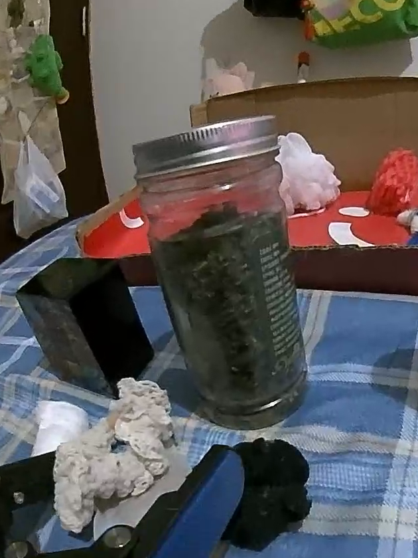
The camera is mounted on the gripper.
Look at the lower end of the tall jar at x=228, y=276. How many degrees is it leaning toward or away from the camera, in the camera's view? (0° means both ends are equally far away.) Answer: 26 deg away
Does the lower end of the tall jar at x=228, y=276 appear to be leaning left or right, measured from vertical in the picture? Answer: right
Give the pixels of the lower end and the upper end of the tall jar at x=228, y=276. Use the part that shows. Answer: x=263, y=426 and x=207, y=125
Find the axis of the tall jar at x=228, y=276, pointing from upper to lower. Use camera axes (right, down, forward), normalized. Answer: x=0.21, y=0.90, z=0.38
